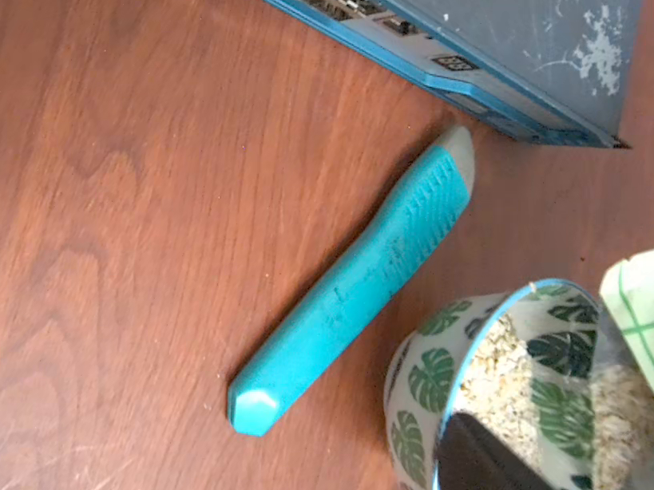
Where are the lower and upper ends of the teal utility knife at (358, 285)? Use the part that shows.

(233, 427) and (482, 142)

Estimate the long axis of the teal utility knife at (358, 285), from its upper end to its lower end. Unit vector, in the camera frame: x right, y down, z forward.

(-0.65, 0.66, -0.37)

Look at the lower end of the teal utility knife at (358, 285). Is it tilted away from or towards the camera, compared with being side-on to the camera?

towards

